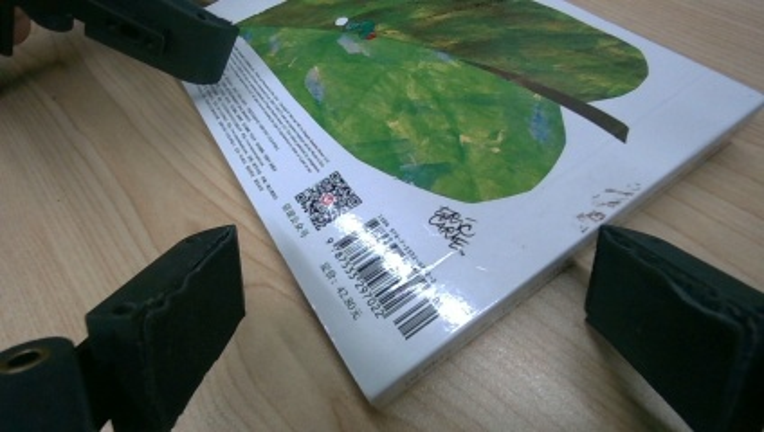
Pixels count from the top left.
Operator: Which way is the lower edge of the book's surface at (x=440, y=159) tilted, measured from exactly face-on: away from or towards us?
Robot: towards
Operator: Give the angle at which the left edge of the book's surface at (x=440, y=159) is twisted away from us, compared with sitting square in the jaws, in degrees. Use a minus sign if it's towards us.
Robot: 11
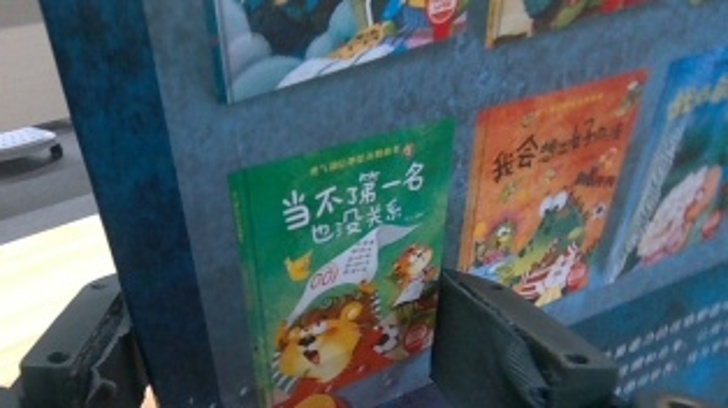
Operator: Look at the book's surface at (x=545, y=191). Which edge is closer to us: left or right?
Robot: left
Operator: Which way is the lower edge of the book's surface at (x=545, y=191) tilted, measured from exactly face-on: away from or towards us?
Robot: away
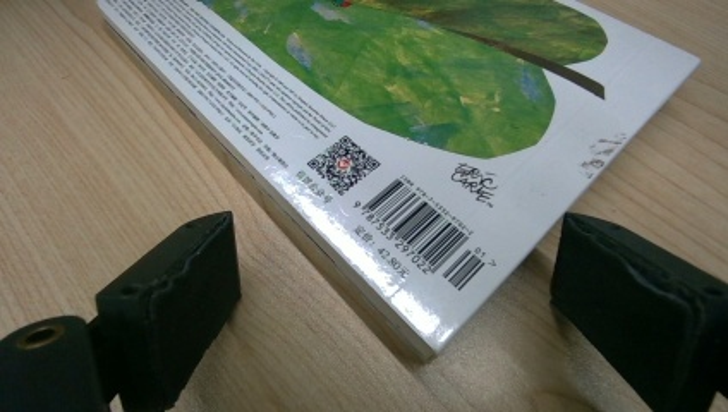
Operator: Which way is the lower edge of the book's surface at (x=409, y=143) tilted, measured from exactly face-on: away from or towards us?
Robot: towards
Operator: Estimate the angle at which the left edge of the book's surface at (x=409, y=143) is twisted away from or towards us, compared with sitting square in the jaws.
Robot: 2° away
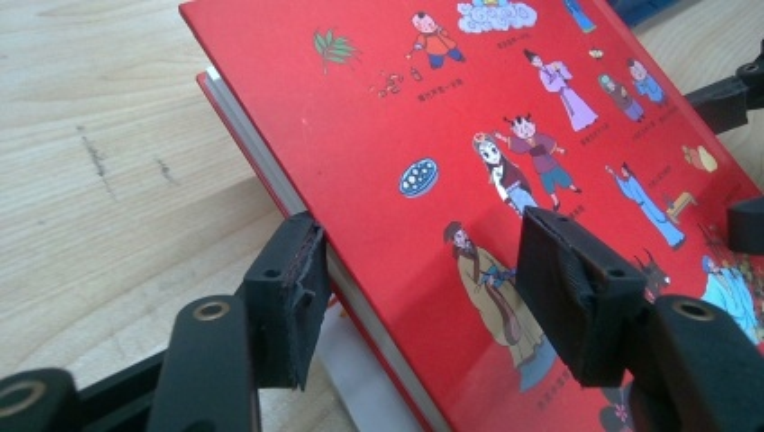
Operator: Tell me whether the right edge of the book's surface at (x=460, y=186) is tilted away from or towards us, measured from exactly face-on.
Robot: away
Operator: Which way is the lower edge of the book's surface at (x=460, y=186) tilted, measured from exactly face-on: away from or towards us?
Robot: towards
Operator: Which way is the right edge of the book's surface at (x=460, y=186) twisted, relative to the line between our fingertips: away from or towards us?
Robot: away
